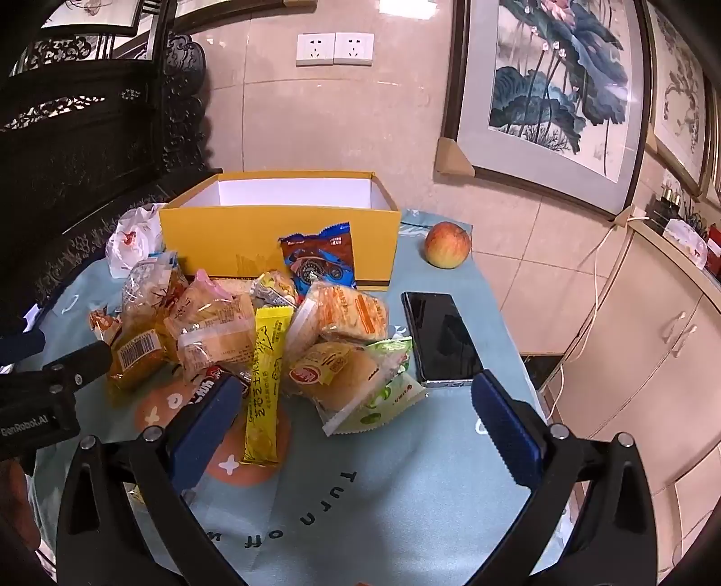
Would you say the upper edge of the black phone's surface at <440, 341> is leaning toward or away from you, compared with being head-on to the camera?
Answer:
Away
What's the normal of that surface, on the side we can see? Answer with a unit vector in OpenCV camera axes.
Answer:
(0.05, -0.82, -0.57)
